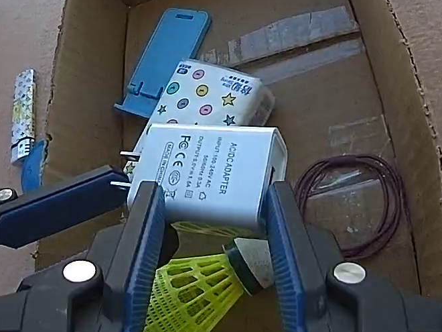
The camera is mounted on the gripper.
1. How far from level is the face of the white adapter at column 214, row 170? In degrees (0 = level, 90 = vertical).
13°
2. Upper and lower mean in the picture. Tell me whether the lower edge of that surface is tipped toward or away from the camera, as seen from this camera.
toward
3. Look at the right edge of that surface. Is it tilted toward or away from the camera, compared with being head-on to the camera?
toward
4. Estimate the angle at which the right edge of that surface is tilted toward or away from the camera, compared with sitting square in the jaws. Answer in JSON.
{"direction": "toward", "degrees": 16}
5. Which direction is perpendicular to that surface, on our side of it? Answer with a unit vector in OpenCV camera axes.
[-0.25, -0.44, -0.86]
